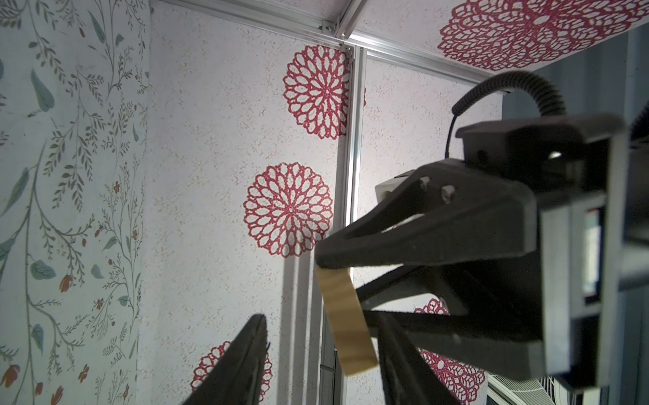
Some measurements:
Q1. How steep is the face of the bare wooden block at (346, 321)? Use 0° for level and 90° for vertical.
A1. 62°

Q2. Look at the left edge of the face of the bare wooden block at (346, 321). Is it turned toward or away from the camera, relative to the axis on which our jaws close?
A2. away

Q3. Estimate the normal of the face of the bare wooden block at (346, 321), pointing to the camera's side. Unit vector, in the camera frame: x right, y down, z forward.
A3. [-0.18, -0.38, -0.91]

